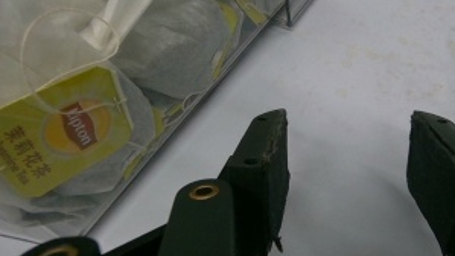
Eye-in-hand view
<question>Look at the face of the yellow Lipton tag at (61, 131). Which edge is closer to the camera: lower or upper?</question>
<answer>The upper edge</answer>
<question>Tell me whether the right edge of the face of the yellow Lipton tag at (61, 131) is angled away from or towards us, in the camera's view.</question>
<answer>Away from us</answer>
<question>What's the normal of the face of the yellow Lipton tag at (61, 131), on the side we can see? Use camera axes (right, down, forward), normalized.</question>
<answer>[0.74, 0.40, -0.54]</answer>
